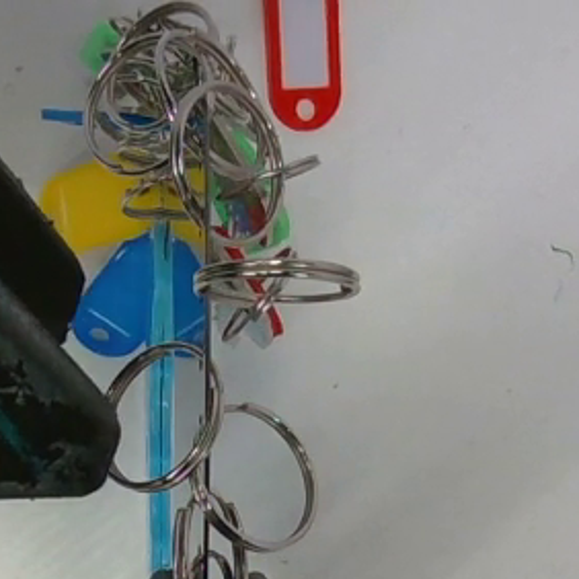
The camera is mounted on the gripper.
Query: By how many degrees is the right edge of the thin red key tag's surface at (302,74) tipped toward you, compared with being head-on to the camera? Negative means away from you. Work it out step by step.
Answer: Normal (right, down, forward): [0.28, -0.02, -0.96]
Result: -17
